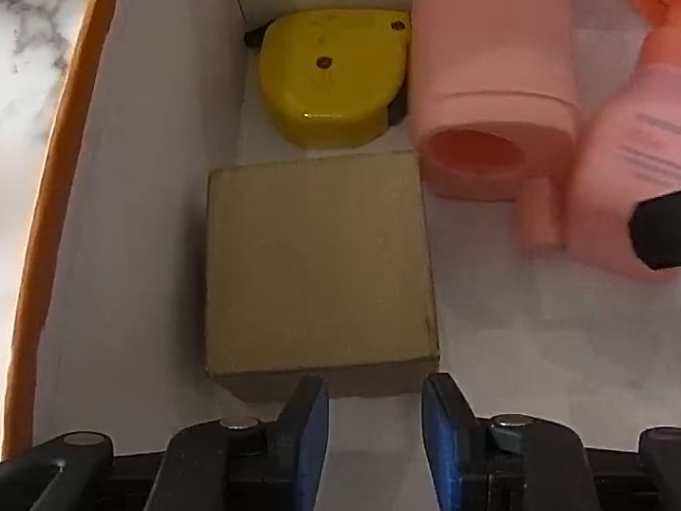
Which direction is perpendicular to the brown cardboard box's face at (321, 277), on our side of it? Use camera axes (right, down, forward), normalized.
[-0.08, -0.37, -0.92]
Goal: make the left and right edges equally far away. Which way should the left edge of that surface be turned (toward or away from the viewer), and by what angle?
turn it toward the viewer by 6°
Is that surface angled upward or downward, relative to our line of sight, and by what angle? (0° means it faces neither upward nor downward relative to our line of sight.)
up by 20°
